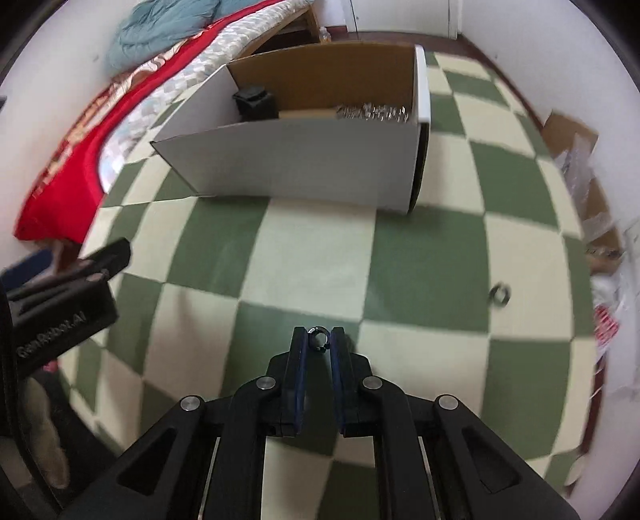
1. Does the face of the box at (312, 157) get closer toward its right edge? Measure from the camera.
yes
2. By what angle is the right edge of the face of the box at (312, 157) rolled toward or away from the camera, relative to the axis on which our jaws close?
14° toward the camera
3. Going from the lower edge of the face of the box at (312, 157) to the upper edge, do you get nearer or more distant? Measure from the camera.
nearer
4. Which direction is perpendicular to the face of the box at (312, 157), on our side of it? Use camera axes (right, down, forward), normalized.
(-0.25, 0.91, -0.34)
